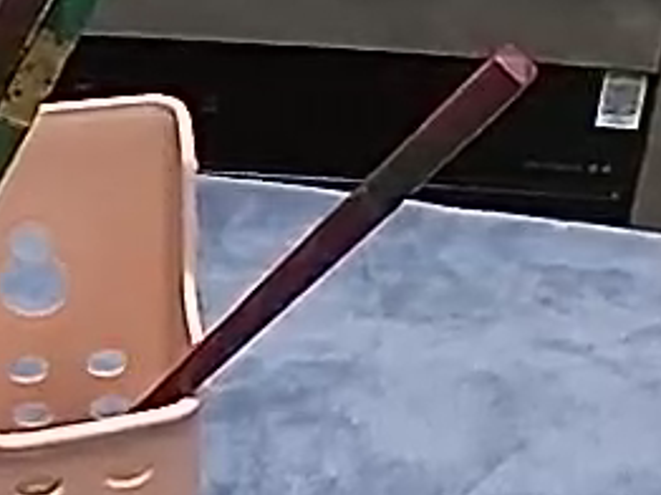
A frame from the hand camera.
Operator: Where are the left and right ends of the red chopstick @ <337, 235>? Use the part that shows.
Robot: <145, 414> and <527, 55>
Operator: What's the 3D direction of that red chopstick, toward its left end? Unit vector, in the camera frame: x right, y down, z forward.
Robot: [-0.56, 0.52, 0.65]
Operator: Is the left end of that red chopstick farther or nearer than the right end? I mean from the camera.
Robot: Farther.
